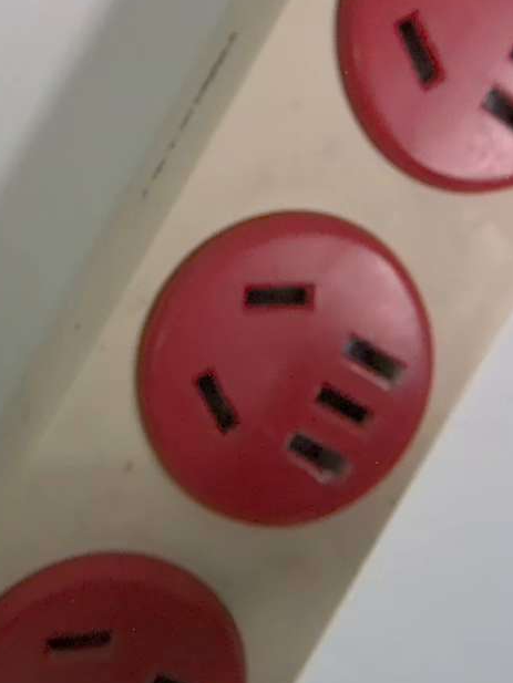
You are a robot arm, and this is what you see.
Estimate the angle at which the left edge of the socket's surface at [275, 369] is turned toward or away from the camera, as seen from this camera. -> toward by 15 degrees
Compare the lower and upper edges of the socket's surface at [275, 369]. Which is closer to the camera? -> upper
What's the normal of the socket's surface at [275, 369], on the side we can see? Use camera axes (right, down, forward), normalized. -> [0.21, 0.34, -0.91]
